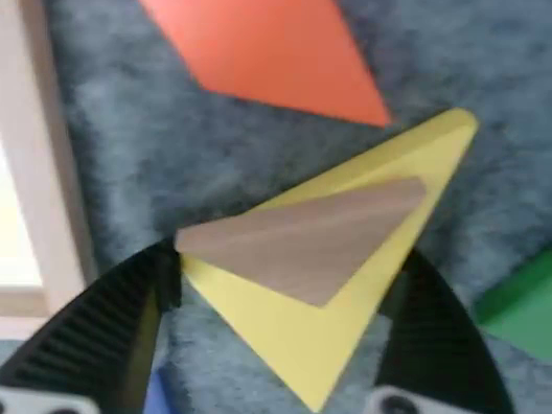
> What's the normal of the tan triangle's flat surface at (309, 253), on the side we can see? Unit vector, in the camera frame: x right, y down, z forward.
x=0.00, y=0.64, z=-0.77
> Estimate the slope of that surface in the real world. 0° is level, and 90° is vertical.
2 degrees.
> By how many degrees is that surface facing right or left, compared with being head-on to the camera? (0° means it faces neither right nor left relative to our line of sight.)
4 degrees right.
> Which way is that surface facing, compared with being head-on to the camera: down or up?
Down.
